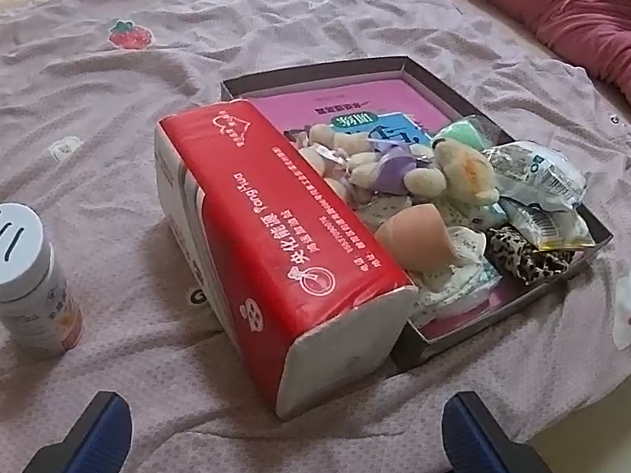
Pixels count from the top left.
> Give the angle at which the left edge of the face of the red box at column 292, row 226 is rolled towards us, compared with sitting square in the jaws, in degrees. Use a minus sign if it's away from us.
4
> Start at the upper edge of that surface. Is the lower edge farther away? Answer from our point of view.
No.
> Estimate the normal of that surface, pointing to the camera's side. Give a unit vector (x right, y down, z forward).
(0.12, -0.68, -0.73)
